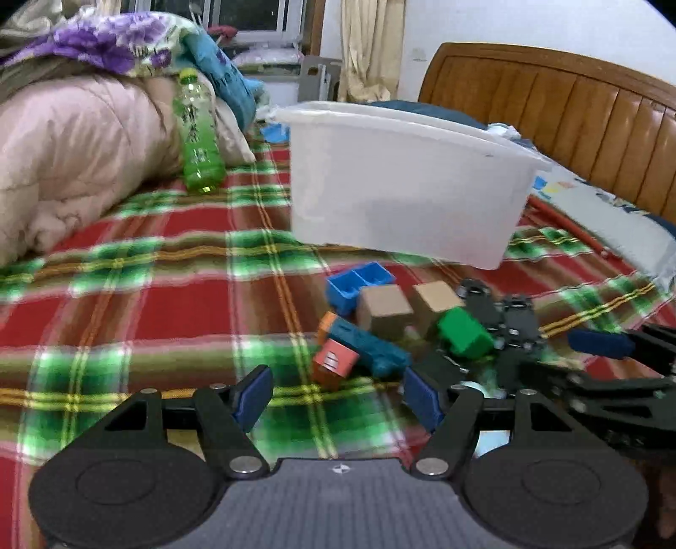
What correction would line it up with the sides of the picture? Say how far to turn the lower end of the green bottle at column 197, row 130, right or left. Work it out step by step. Ends: lower column 208, row 193; upper column 189, row 68
Result: Turn it 9 degrees left
